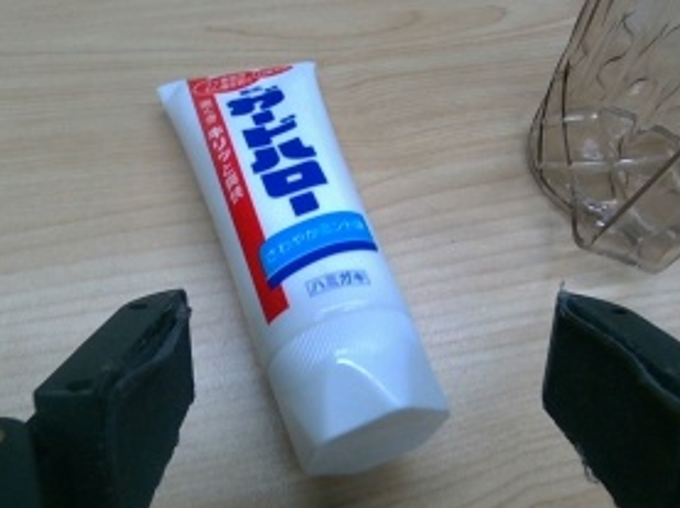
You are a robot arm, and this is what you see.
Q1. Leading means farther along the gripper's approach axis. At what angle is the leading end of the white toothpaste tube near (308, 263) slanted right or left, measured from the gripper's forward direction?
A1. Left by 20°

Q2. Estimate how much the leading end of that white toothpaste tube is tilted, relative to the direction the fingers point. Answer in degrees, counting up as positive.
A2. 36

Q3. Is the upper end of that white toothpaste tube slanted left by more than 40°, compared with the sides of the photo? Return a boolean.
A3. False

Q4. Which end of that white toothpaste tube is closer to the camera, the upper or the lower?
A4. The lower end

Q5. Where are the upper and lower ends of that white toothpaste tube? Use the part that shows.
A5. (232, 57) and (381, 461)

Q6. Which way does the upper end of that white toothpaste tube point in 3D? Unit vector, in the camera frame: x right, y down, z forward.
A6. (-0.31, -0.73, 0.62)

